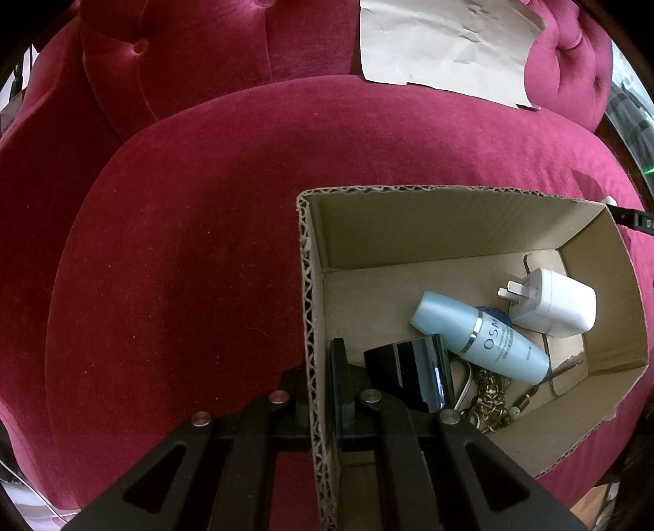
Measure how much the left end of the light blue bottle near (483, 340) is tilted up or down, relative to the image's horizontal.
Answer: Up by 29 degrees.
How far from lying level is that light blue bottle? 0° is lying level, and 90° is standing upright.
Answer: 3 degrees.
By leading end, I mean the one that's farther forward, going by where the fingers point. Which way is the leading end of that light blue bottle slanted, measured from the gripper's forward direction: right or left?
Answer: Left.
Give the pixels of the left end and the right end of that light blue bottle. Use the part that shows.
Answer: (418, 304) and (545, 376)
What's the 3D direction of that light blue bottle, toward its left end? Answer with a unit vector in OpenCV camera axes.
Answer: (-0.85, -0.44, 0.29)
